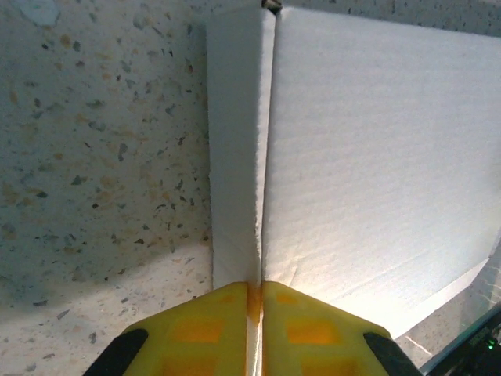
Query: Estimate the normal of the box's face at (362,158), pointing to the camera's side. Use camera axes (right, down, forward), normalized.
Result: [0.54, 0.35, -0.77]
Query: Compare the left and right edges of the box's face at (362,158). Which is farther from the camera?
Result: Right.
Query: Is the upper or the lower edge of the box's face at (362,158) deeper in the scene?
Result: Lower.
